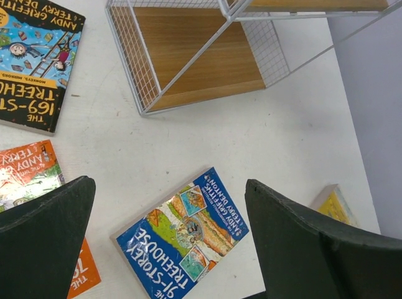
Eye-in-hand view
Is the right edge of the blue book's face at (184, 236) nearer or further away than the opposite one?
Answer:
Further away
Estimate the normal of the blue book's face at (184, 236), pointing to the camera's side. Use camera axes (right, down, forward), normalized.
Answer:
x=0.53, y=-0.22, z=-0.82
